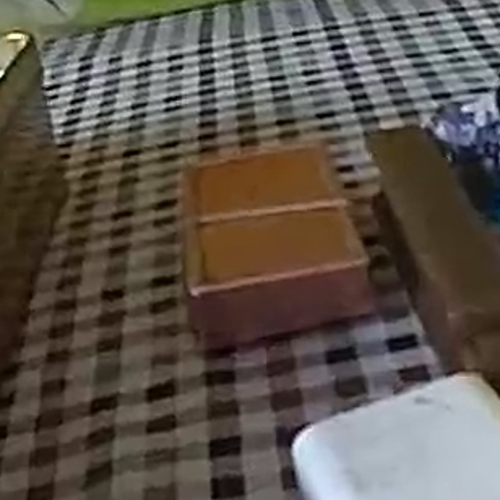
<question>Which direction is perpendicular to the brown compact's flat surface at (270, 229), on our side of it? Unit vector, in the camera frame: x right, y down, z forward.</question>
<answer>x=-0.15, y=-0.86, z=-0.49</answer>
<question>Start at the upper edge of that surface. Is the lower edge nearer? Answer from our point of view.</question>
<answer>yep</answer>
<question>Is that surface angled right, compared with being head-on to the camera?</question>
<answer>nope</answer>
